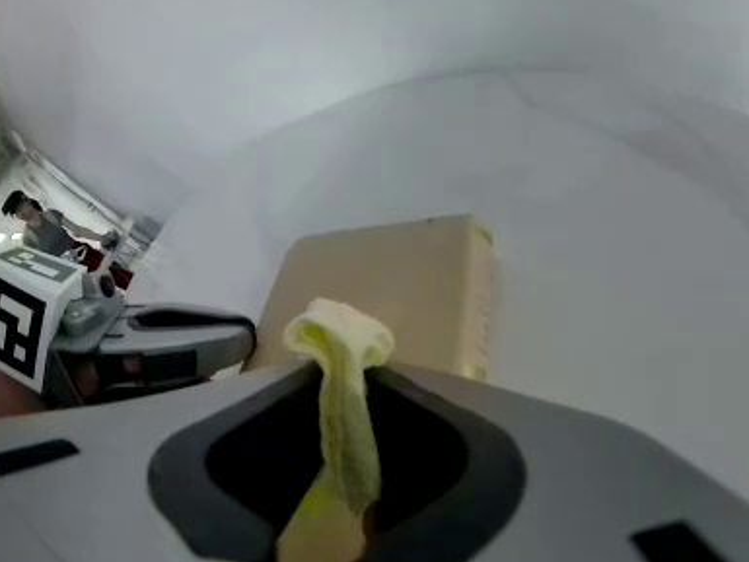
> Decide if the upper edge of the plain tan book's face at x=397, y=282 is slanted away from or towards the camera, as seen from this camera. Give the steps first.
Normal (right, down, forward): [-0.49, -0.41, -0.77]
Result: Away from the camera
